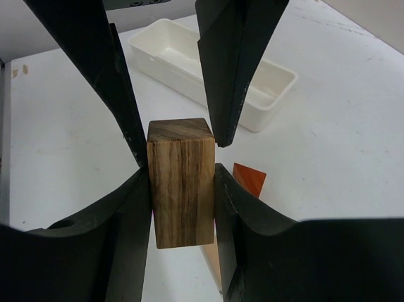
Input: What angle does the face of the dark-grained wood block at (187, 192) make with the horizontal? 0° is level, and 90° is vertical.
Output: 61 degrees
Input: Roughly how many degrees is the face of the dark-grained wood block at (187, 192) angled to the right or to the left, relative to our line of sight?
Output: 7 degrees to the right
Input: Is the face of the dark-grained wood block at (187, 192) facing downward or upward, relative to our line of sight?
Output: downward
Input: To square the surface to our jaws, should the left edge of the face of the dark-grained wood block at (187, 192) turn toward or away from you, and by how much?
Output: turn it 7 degrees away from me
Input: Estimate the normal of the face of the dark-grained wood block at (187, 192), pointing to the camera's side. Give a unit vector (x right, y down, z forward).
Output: x=0.14, y=0.41, z=-0.90
